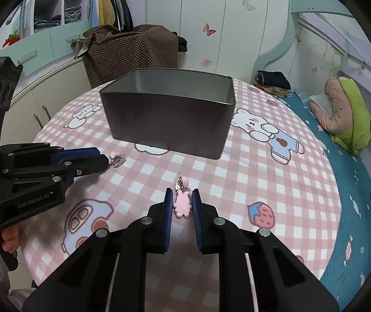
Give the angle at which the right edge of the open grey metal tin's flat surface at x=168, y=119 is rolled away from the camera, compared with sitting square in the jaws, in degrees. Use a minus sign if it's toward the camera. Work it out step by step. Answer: Normal (right, down, forward): [-0.23, 0.71, -0.67]
Line between the fingertips: [1.00, 0.00, 0.03]
Result: -14
